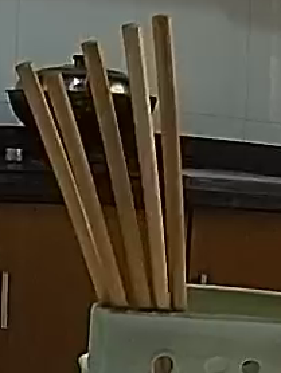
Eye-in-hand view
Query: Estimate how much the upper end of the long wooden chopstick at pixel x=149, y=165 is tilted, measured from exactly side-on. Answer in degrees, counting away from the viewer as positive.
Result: -29
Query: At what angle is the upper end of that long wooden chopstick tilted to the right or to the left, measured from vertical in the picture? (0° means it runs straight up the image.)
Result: 6 deg to the left
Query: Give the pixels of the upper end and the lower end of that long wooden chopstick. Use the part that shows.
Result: x=131, y=23 and x=162, y=309
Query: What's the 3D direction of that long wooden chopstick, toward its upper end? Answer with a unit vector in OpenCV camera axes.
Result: x=-0.08, y=-0.86, z=-0.50
